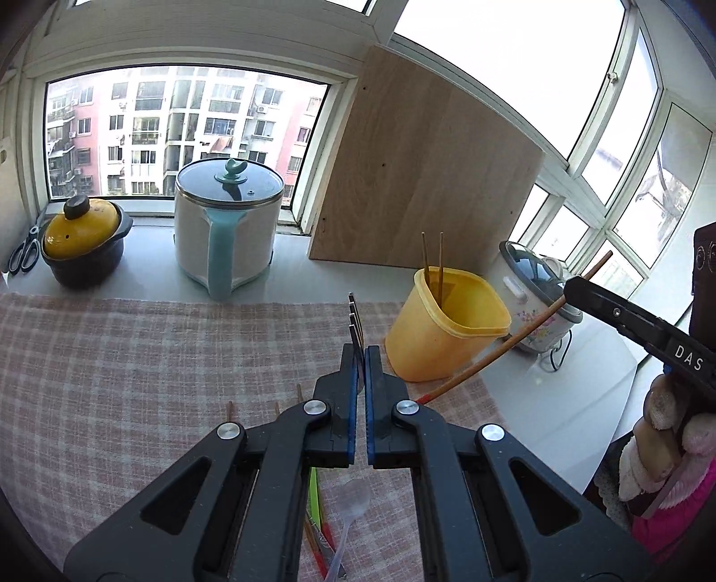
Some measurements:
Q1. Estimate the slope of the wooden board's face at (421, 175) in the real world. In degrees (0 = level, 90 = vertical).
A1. 81 degrees.

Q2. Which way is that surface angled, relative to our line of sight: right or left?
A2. Right.

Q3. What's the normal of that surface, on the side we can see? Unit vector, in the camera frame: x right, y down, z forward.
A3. (0.34, 0.60, -0.73)

